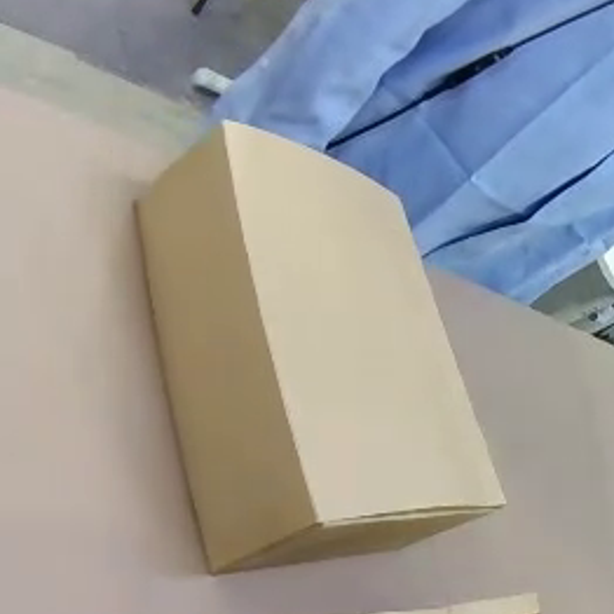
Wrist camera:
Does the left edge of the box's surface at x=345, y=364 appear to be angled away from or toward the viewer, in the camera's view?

Toward.

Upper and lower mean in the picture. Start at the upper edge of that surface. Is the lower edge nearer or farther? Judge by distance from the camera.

Nearer.

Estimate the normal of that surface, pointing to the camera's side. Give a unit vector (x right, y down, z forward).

(0.68, -0.45, -0.58)

